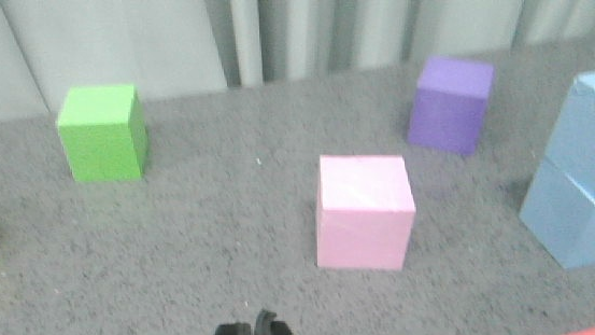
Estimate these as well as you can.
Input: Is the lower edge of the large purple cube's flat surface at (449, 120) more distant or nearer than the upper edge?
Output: more distant
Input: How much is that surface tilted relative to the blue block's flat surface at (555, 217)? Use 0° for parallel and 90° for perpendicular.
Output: 54 degrees
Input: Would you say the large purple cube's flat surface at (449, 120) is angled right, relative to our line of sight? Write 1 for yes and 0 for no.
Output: 0
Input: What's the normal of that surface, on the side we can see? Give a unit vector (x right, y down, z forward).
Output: [-0.33, 0.57, -0.75]
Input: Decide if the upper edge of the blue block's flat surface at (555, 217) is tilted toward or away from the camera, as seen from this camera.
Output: toward
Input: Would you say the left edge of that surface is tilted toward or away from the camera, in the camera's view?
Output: away
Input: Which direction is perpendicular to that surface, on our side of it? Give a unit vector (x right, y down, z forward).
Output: [-0.96, 0.15, -0.25]
